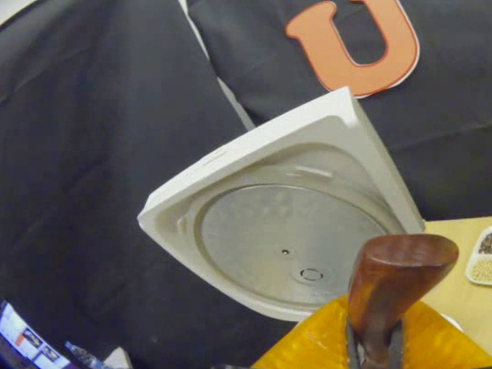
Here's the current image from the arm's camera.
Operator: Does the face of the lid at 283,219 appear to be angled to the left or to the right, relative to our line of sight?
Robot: left
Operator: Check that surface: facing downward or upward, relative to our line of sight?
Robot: down
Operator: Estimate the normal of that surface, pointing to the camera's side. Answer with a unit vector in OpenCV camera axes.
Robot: [-0.30, 0.59, -0.75]
